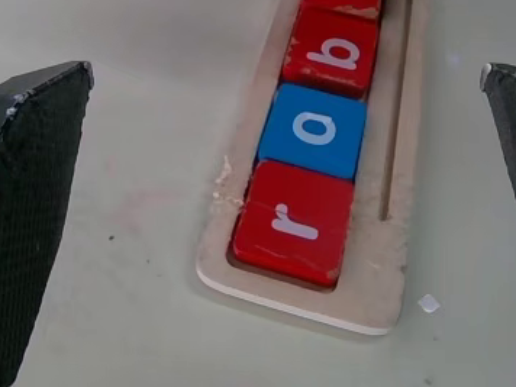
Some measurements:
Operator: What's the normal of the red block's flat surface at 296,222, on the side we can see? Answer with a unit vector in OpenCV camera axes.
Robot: [0.05, -0.40, -0.91]
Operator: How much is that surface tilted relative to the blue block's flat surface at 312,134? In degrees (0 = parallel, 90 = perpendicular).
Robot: 3°
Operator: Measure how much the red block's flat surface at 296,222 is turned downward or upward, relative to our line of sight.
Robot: upward by 21°
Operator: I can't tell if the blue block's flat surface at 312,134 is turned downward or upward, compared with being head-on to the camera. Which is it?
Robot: upward
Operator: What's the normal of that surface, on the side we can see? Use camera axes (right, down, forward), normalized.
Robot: [0.05, -0.45, -0.89]
